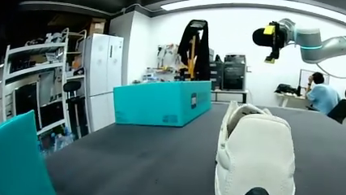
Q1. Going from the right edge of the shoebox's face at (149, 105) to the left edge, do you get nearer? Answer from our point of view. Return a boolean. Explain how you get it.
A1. Normal (right, down, forward): [-0.44, 0.10, -0.89]
Result: false

